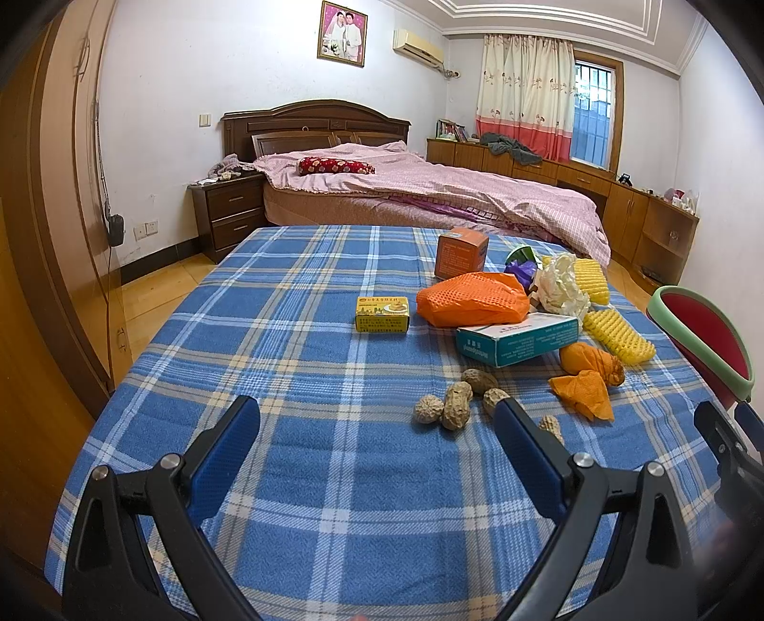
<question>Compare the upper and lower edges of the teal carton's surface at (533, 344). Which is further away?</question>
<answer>the lower edge</answer>
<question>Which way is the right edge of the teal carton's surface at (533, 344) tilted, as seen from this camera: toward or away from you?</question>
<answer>away from me</answer>
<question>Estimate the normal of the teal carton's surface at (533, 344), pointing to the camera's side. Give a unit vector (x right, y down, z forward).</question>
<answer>(0.28, 0.07, -0.96)</answer>
